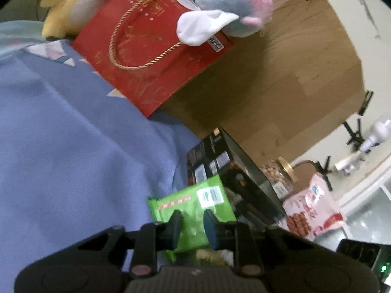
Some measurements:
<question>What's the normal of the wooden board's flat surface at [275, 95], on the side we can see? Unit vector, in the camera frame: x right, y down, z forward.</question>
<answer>x=0.01, y=0.54, z=-0.84</answer>
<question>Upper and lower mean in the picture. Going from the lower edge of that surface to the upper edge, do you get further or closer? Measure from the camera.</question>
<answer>closer</answer>
